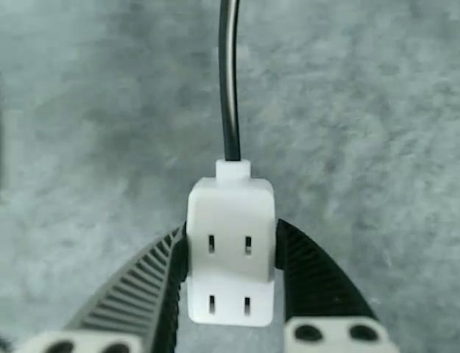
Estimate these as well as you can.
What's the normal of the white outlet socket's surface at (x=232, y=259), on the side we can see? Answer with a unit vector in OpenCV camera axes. [-0.11, 0.18, -0.98]
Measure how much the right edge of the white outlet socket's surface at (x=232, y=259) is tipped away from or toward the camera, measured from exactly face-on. 6° toward
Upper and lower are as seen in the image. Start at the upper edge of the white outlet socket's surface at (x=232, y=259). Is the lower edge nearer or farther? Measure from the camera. Farther
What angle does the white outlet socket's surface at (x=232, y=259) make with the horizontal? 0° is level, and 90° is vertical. 4°
